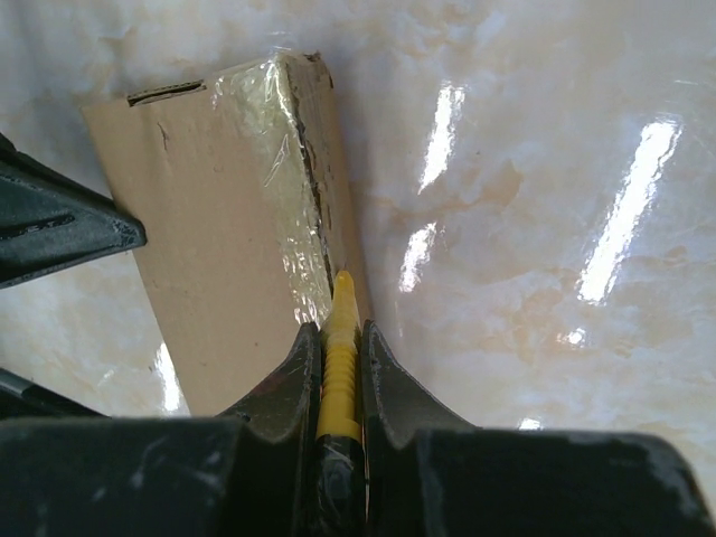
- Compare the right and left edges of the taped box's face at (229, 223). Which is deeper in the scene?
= left
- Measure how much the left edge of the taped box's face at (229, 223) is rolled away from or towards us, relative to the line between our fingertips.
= away by 26 degrees
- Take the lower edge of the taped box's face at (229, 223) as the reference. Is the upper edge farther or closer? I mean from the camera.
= closer
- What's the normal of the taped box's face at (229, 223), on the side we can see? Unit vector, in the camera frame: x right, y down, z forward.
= (-0.43, 0.38, -0.82)
